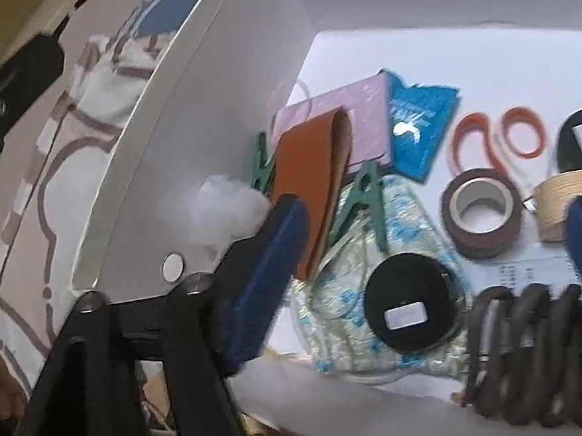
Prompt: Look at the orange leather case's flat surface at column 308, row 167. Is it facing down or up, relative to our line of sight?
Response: Up.

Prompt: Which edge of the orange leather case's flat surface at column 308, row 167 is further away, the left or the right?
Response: Left.

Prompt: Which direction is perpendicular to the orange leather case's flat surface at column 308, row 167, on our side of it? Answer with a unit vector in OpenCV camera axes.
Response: (-0.64, -0.32, -0.70)

